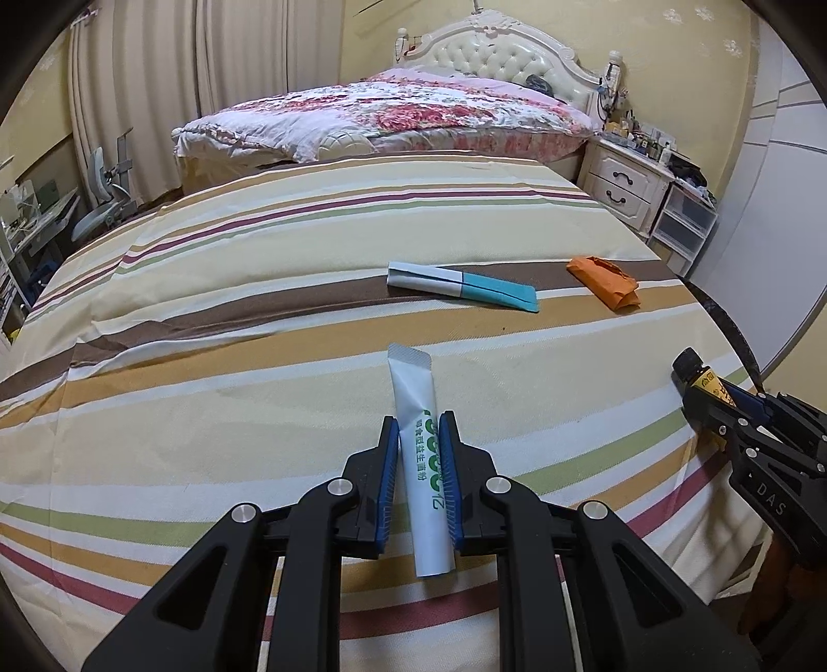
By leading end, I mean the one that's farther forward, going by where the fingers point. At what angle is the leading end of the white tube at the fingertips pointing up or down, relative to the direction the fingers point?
36° up
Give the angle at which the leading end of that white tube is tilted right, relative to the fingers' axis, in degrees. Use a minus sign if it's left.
-8
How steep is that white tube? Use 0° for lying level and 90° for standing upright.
0°
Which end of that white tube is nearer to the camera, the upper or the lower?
Lower
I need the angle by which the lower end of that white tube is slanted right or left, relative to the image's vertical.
7° right
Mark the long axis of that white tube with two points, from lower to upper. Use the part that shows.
x=436, y=575 and x=406, y=342
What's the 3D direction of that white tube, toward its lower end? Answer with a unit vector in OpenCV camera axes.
x=0.10, y=0.76, z=-0.65
